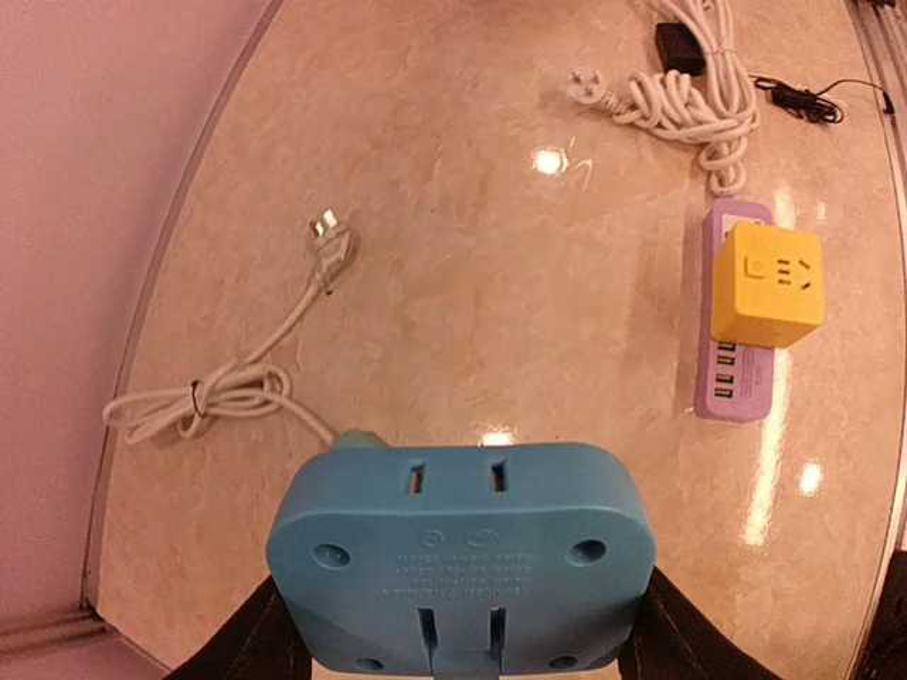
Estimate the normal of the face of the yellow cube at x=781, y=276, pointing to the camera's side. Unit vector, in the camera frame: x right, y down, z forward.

(-0.26, -0.24, -0.94)

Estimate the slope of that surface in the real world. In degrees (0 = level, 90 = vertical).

2 deg

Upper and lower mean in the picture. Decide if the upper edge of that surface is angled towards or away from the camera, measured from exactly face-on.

Away

